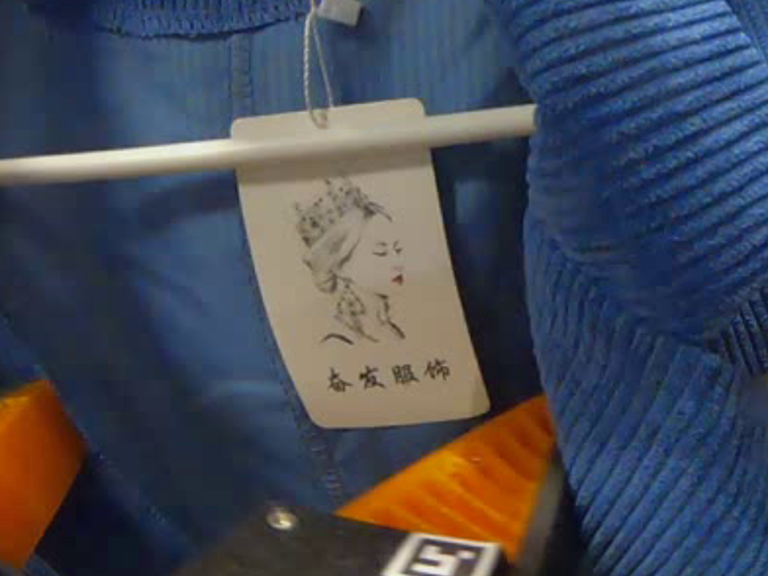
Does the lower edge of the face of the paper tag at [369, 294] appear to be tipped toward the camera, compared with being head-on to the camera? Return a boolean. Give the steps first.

Normal (right, down, forward): x=-0.17, y=0.31, z=-0.94
Result: false

